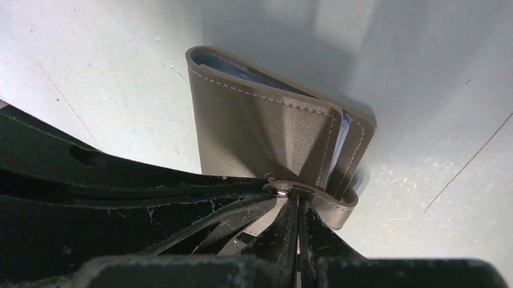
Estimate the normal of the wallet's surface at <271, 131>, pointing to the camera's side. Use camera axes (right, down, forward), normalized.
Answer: [-0.43, 0.60, -0.68]
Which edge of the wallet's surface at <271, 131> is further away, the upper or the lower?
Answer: the lower edge
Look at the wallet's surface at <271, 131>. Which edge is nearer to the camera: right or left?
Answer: the right edge
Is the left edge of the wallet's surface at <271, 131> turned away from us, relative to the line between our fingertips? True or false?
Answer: true
